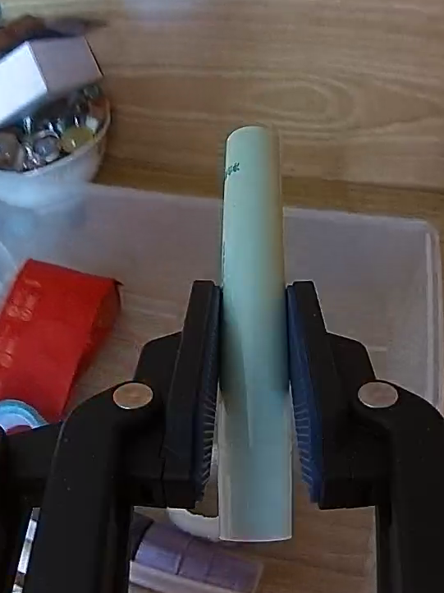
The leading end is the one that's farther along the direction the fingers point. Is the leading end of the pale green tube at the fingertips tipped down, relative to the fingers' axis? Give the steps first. Ends: upper column 252, row 126; lower column 256, row 540
Axis, lower to upper (right, down, forward): [0.02, -0.95, 0.33]
Fingers: [0.04, -0.48, 0.88]
Result: no
